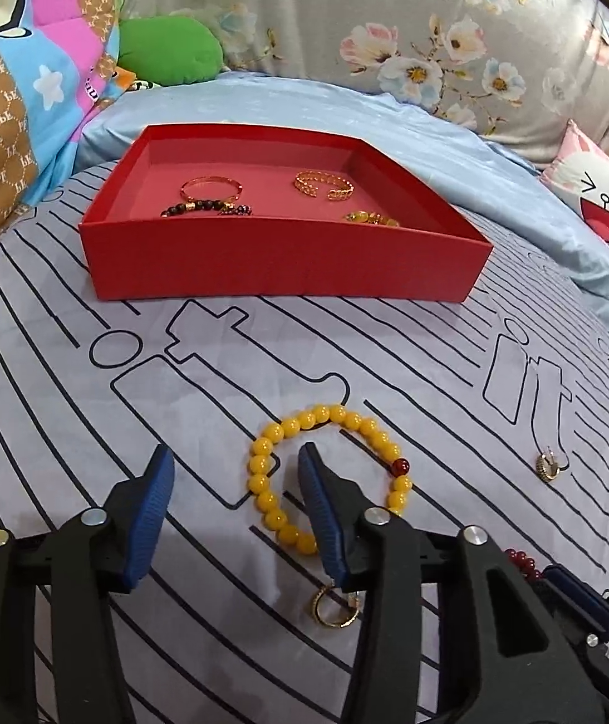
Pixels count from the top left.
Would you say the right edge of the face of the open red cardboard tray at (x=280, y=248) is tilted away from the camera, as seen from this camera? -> Yes
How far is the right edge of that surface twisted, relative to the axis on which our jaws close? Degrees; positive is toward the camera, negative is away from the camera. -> -4
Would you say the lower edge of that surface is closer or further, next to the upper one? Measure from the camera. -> Further
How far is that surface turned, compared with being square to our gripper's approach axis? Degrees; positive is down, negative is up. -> 38
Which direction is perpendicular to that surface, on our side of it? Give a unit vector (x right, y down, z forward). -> [0.20, 0.80, -0.57]
